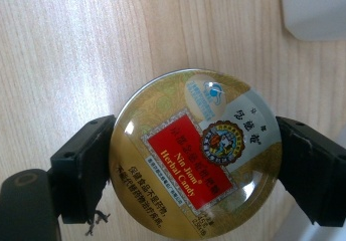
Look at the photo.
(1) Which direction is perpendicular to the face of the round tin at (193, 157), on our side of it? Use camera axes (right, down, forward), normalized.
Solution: (0.05, 0.12, -0.99)
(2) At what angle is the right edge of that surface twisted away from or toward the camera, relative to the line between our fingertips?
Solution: 2° away.
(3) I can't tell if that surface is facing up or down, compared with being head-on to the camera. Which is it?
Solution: Down.
